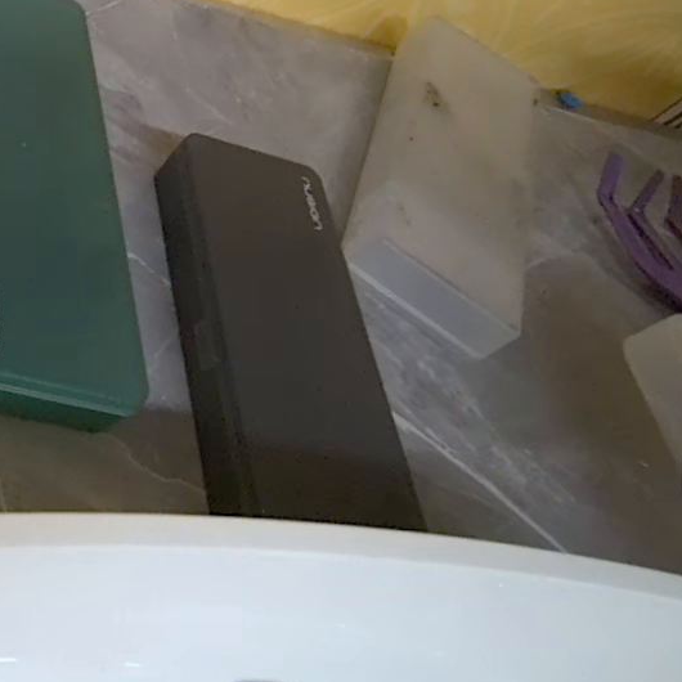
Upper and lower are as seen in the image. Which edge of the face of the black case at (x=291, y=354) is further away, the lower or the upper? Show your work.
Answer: Normal (right, down, forward): (0.64, -0.48, -0.60)
Result: The upper edge.
